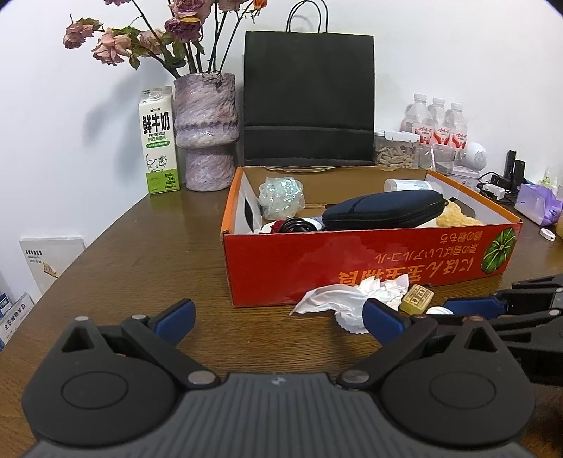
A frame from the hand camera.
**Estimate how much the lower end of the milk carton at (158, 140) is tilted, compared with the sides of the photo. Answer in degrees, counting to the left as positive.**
-6

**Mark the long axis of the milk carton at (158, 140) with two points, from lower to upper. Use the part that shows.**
(165, 192) and (154, 87)

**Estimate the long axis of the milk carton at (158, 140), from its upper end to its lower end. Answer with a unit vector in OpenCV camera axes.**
(0.02, 0.91, 0.41)

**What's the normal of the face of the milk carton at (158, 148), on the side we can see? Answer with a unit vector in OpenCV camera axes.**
(0.28, 0.39, -0.88)

